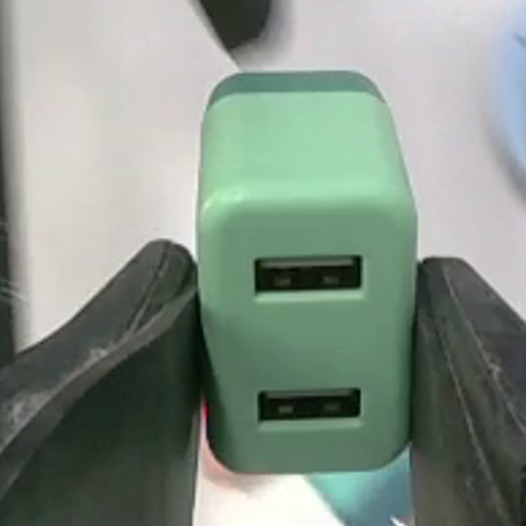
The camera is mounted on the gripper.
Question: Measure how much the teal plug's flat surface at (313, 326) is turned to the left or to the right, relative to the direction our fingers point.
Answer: 6 deg to the right

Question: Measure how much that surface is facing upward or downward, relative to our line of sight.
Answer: 30 deg downward

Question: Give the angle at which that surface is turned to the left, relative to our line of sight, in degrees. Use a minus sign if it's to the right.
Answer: -5

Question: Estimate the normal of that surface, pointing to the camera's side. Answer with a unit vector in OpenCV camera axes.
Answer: (0.04, 0.44, -0.90)

